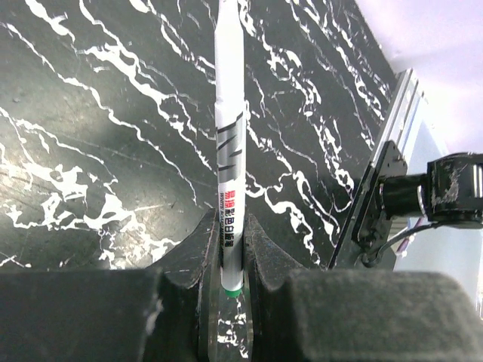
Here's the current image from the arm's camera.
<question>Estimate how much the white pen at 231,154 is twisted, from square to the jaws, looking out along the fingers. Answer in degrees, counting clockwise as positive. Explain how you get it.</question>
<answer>Ends: upper 230,0; lower 231,296
Axis, lower to upper (right, down, forward): x=0.02, y=-0.83, z=-0.55
Fingers: x=0.00, y=-0.76, z=0.65
Result: 0</answer>
